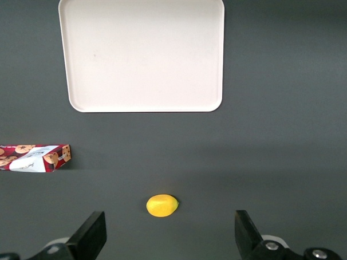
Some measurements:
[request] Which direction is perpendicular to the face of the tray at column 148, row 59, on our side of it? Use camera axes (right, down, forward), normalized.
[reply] [-0.06, 0.17, -0.98]
